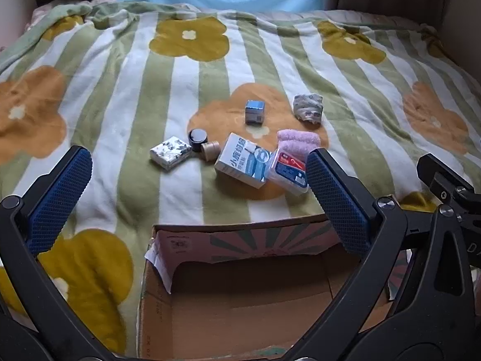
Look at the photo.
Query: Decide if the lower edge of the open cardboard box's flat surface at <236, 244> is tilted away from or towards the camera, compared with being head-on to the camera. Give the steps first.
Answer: Normal (right, down, forward): (0.11, 0.70, -0.71)
Result: away
